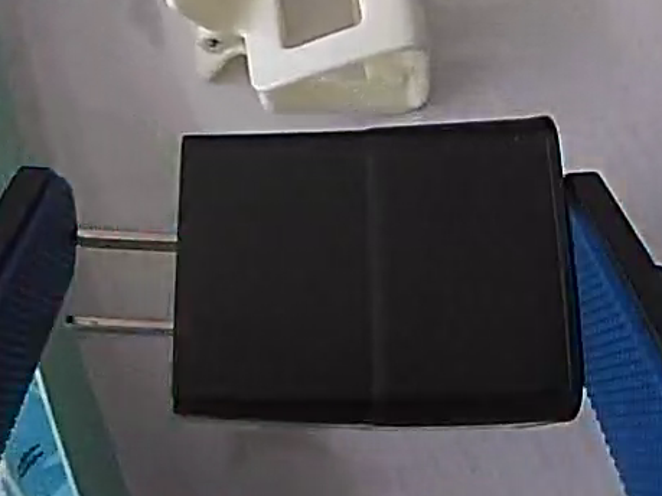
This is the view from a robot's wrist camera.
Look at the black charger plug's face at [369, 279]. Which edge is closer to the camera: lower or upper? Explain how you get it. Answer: Normal (right, down, forward): (0.03, -0.21, -0.98)
Result: Lower.
